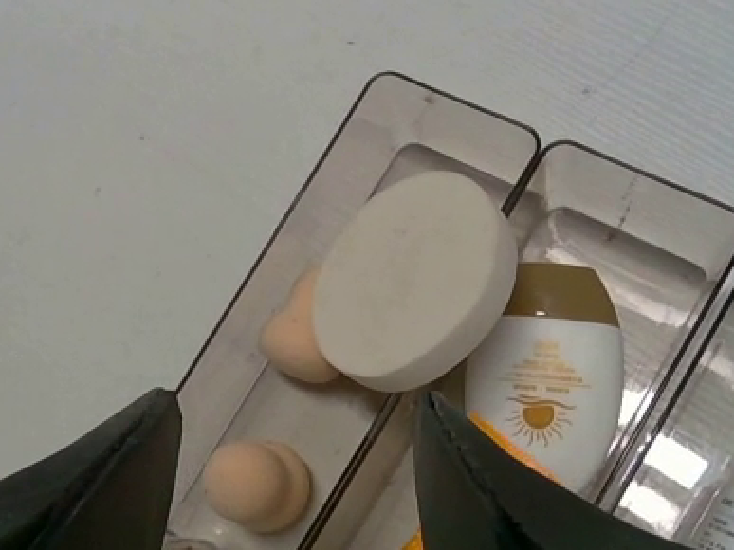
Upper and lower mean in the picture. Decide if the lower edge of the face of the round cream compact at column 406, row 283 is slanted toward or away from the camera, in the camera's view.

toward

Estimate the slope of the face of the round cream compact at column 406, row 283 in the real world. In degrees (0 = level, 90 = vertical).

28°

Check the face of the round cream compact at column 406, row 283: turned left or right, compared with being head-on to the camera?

left

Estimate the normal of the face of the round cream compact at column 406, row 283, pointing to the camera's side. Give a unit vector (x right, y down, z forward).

[-0.59, -0.47, -0.66]

